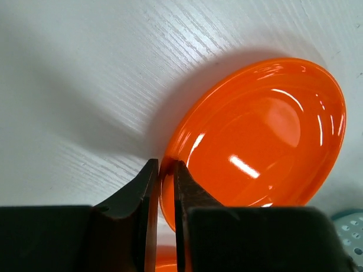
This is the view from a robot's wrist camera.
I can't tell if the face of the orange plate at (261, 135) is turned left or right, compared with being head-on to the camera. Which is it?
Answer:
Right
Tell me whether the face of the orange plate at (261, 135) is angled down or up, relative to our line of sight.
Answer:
Down
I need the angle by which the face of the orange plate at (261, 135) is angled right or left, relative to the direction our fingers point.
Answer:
16° right
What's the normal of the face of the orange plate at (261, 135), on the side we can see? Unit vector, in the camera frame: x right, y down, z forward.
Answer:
[0.28, 0.46, -0.84]
